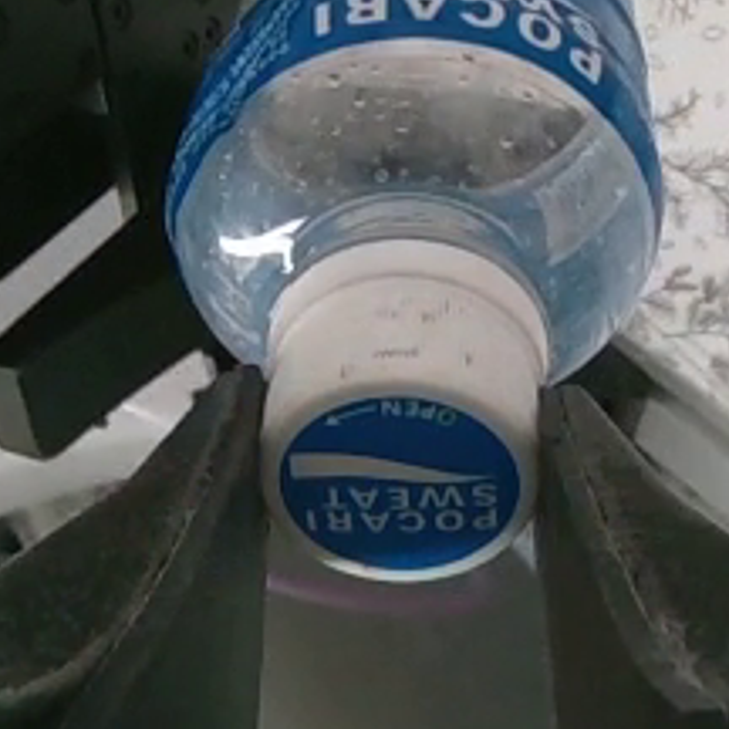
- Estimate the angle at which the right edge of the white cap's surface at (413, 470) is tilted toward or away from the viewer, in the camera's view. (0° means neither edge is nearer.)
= Toward by 2°
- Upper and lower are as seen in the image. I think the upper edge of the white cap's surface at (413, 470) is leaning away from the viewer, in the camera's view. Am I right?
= No
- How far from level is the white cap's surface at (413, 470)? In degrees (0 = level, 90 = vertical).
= 55°
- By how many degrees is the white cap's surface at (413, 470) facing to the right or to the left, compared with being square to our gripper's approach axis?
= Left by 1°
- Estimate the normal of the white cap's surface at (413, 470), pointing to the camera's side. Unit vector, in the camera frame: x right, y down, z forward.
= x=-0.06, y=0.49, z=-0.87
